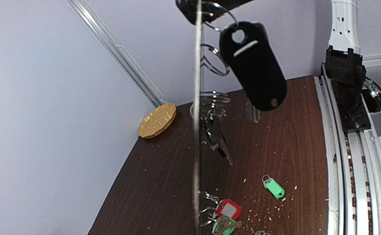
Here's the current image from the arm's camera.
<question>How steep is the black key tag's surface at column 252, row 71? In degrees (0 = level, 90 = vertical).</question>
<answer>81°</answer>
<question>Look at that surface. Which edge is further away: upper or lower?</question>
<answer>the lower edge</answer>
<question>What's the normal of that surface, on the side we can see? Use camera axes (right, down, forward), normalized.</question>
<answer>(-0.17, 0.49, -0.85)</answer>
